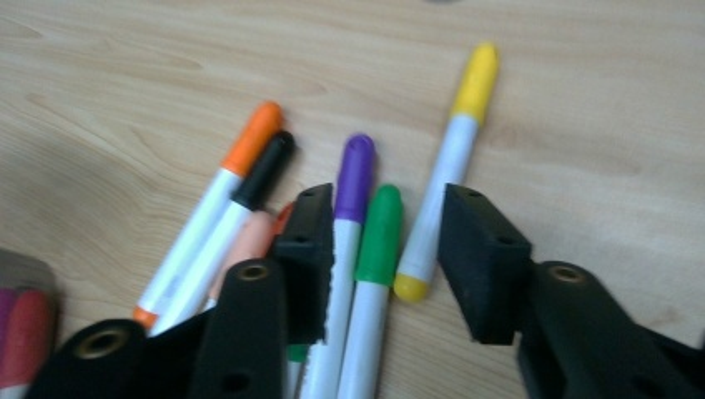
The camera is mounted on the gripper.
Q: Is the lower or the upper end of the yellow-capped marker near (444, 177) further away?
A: upper
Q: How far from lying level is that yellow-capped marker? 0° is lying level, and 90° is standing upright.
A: 1 degree
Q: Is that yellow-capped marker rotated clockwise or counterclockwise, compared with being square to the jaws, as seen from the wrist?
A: CW
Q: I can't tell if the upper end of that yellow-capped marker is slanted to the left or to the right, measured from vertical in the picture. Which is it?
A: right
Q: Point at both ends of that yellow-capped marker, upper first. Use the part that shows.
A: (490, 43) and (402, 298)
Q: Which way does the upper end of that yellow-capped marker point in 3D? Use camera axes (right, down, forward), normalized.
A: (0.37, -0.90, 0.24)
